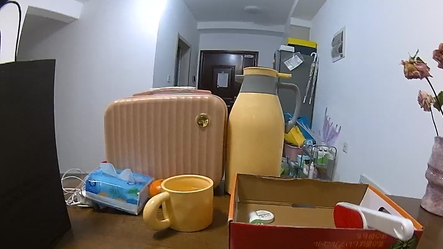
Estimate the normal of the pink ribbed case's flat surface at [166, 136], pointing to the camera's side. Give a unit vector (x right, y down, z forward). [-0.07, 0.07, -1.00]
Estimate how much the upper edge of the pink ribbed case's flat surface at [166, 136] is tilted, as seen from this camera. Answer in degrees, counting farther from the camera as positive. -8
